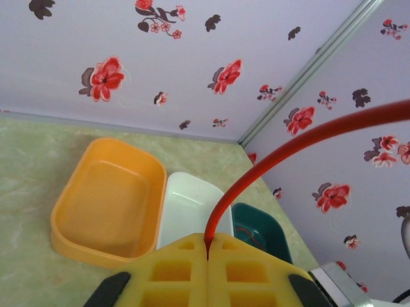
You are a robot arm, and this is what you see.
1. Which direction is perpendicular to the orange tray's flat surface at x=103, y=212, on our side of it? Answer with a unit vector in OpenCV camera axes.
[0.55, -0.64, -0.54]
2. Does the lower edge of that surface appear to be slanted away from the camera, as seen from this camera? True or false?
False
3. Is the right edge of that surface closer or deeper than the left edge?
Deeper
